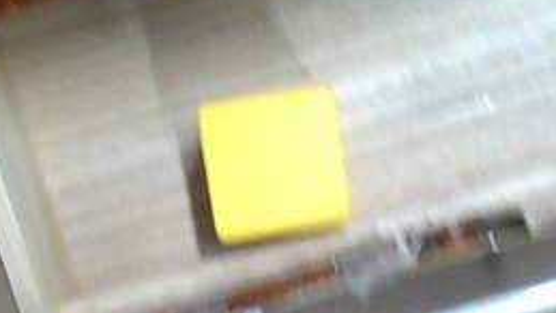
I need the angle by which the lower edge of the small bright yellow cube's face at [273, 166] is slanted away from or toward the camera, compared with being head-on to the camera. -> 2° toward.
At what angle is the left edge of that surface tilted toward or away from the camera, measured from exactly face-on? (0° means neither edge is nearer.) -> 2° away.
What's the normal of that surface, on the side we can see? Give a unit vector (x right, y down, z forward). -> (-0.03, -0.05, -1.00)
